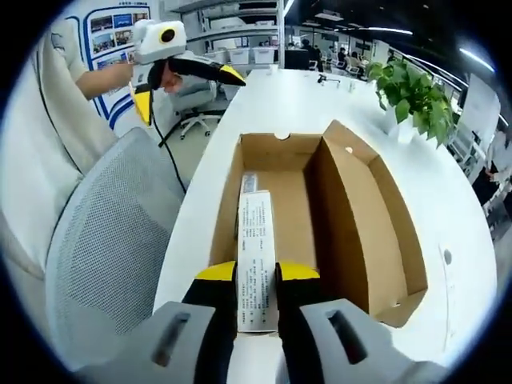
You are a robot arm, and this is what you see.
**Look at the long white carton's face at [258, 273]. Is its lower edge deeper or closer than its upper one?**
closer

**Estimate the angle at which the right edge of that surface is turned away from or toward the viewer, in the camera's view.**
toward the viewer by 4 degrees

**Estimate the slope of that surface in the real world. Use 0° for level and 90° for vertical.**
2 degrees

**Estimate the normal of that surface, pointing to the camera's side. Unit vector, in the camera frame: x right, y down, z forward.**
[-0.08, -0.65, -0.76]

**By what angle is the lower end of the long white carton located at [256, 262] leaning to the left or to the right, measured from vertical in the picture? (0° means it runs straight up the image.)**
to the right by 2 degrees

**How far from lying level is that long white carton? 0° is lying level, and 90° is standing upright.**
1 degree

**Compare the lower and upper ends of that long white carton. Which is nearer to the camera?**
the lower end

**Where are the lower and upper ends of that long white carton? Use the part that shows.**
[258, 332] and [254, 191]

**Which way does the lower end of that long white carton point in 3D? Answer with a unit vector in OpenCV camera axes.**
[0.03, 0.76, -0.65]

